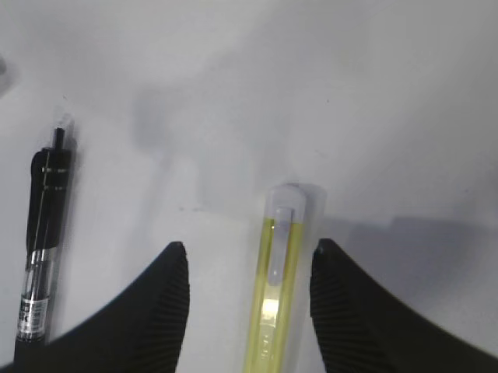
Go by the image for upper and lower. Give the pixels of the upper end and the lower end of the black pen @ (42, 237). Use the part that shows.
(55, 127) and (29, 358)
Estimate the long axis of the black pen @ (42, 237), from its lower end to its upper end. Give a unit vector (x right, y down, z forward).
[0.16, -0.98, -0.12]
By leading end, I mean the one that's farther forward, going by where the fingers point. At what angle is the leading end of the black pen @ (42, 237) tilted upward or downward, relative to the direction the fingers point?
upward by 71 degrees
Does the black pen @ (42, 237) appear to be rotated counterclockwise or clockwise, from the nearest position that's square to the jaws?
clockwise
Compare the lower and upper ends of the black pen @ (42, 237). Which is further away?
the lower end
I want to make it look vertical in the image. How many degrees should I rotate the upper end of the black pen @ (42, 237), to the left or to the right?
turn it to the left by 7 degrees
